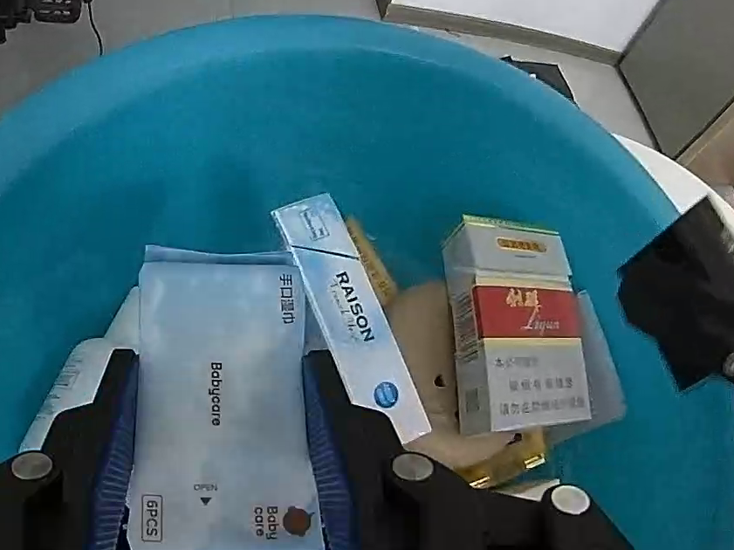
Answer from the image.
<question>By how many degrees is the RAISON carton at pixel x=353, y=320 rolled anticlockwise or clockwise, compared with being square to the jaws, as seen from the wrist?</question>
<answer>Anticlockwise by 27°</answer>
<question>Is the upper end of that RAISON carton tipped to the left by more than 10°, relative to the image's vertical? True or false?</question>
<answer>True</answer>
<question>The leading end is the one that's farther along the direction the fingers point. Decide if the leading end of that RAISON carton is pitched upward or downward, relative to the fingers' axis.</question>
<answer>Upward</answer>
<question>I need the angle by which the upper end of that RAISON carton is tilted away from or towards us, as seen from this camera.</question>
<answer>Away from us by 4°</answer>
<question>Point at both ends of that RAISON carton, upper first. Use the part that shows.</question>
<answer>x=295, y=199 and x=409, y=442</answer>
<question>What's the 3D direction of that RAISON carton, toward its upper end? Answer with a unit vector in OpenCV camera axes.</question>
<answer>[-0.45, -0.89, 0.13]</answer>
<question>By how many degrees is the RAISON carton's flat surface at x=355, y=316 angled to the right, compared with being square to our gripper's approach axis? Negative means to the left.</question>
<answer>5</answer>
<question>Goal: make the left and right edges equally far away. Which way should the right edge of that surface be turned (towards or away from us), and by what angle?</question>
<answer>Turn it towards us by 19°</answer>
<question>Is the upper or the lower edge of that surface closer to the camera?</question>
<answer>The lower edge</answer>
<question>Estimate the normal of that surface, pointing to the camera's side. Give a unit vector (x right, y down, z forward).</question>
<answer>[0.33, -0.30, -0.89]</answer>
